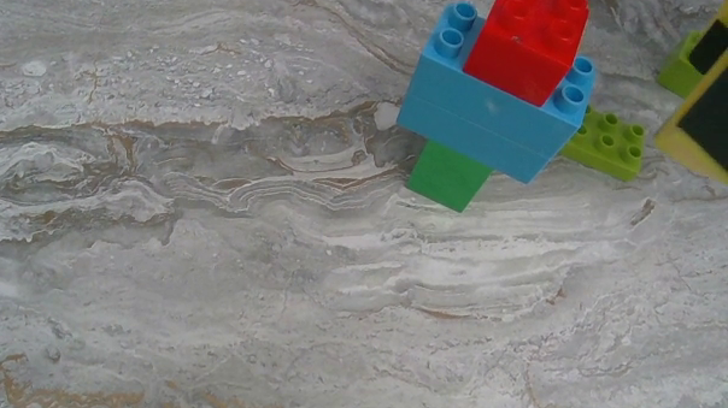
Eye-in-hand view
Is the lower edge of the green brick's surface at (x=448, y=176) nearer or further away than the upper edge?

further away

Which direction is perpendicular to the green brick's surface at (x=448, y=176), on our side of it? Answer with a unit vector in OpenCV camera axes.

(-0.36, 0.74, -0.57)

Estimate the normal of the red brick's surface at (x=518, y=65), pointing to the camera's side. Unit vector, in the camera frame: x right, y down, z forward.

(-0.37, 0.74, -0.57)

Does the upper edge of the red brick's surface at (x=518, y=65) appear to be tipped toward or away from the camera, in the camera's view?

toward

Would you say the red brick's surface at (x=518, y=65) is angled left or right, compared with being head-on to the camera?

left

